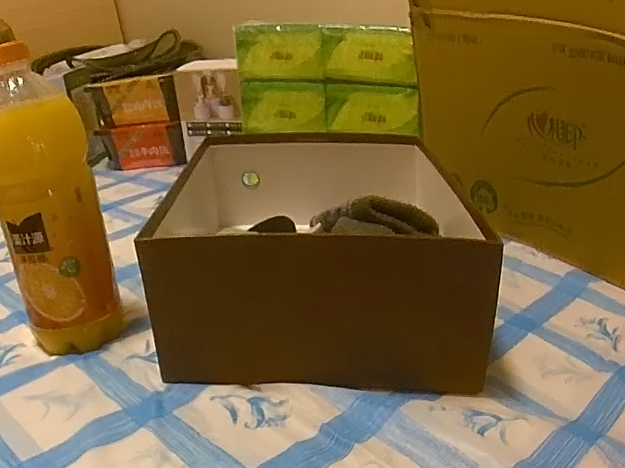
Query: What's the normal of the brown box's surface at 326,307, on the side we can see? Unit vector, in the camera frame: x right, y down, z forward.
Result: (0.00, 0.35, -0.94)
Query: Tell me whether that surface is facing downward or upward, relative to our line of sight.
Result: downward
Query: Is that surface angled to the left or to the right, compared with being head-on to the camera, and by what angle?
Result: to the right by 1 degree
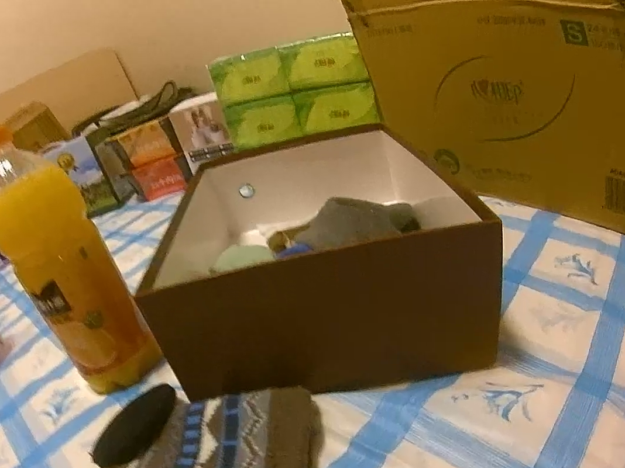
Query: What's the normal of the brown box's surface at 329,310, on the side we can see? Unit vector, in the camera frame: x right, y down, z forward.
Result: (0.08, 0.41, -0.91)
